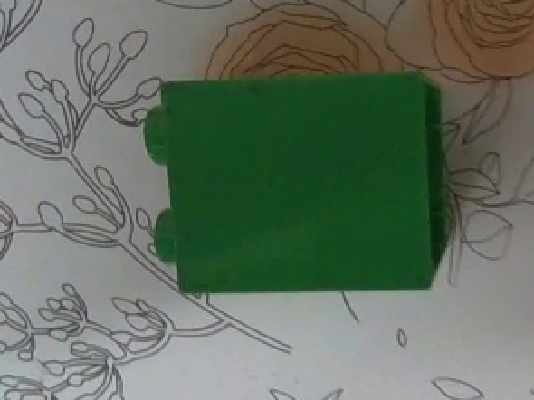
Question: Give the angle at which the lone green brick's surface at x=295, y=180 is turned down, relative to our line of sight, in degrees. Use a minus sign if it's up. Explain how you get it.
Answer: Normal (right, down, forward): [-0.31, 0.11, -0.94]
Result: 5

